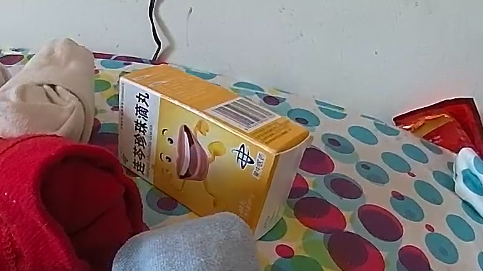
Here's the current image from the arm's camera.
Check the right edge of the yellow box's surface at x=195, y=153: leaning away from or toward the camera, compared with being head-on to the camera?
toward
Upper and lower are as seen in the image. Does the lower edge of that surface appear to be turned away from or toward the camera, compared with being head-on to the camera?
away
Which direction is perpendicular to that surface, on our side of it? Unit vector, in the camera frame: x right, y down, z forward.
[-0.56, 0.28, -0.78]
